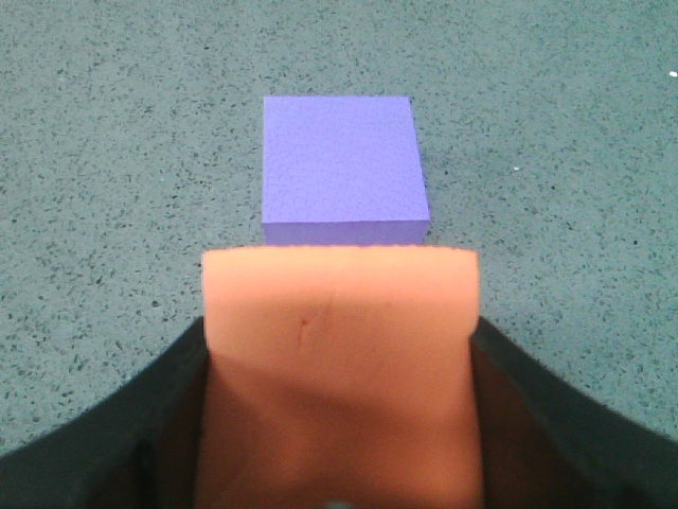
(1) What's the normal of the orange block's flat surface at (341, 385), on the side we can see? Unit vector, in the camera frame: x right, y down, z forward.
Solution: (0.04, -0.09, -1.00)
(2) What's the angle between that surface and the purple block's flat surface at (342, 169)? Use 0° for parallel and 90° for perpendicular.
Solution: 24 deg
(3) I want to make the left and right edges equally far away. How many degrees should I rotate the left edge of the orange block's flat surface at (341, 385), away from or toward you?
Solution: turn it 3 deg away from me
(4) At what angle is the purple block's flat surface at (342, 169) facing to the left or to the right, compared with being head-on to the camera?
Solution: 3 deg to the right
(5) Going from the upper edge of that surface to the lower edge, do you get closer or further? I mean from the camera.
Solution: closer
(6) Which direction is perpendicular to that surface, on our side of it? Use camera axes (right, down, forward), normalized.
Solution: (0.04, -0.48, -0.88)
